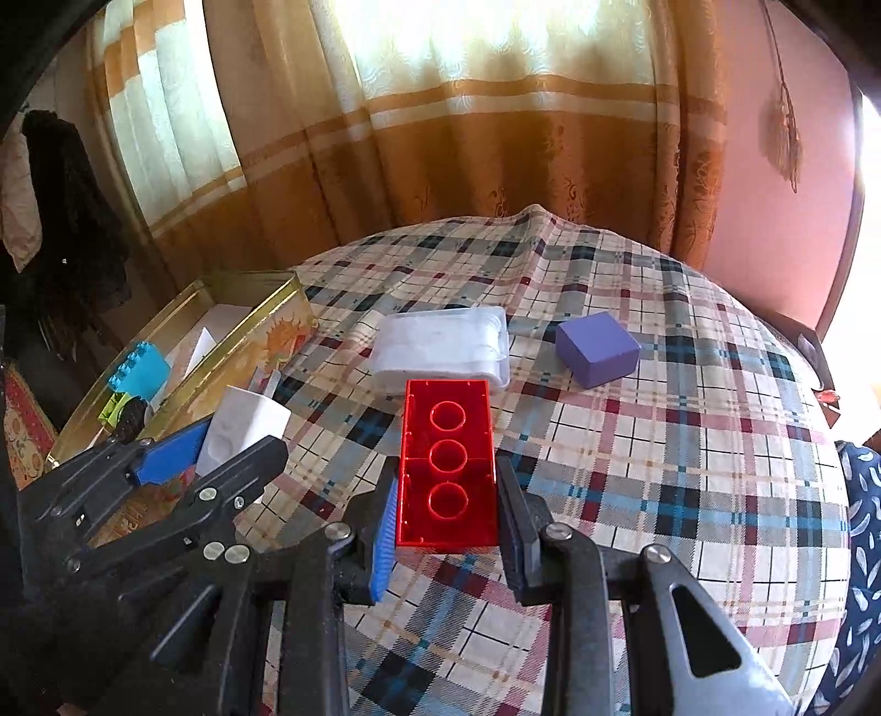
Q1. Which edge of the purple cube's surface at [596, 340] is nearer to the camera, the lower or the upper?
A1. The lower edge

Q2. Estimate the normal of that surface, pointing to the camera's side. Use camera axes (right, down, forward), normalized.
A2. x=-0.19, y=-0.73, z=-0.65

